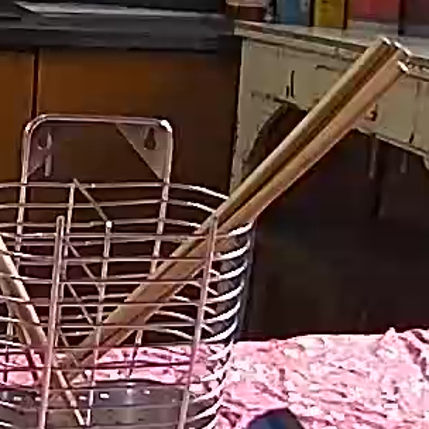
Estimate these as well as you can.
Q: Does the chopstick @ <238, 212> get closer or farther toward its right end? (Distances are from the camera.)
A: closer
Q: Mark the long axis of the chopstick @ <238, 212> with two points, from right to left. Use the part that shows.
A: <397, 44> and <68, 370>
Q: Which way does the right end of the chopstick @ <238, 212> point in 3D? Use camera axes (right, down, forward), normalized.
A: [0.71, -0.68, -0.20]
